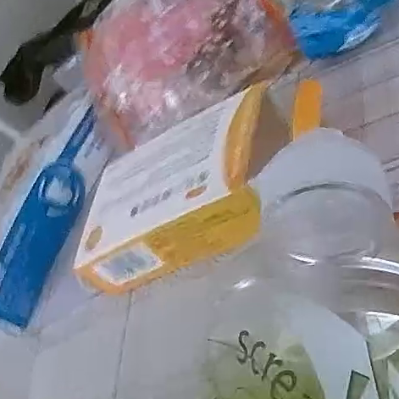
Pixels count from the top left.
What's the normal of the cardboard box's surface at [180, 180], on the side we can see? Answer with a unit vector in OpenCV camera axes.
[-0.65, -0.53, -0.54]
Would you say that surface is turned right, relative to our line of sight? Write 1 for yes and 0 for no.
0
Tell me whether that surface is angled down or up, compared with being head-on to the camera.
up
